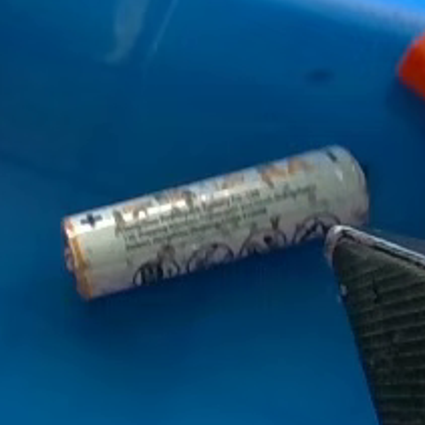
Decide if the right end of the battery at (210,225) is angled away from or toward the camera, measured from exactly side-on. away
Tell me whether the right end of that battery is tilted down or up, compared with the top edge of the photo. up
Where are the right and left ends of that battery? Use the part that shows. (366,179) and (67,266)
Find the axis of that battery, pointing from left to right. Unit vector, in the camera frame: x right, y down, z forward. x=0.94, y=-0.29, z=0.20
